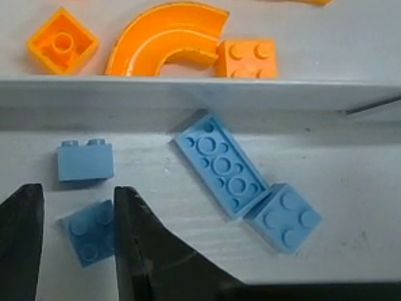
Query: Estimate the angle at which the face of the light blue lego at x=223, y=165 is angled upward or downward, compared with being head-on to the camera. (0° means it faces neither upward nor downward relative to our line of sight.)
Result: 2° upward
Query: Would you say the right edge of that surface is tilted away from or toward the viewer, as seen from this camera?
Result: away from the viewer
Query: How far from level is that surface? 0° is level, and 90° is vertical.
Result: 1°
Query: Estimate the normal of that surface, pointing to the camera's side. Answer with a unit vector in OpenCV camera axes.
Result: [0.25, -0.06, -0.97]
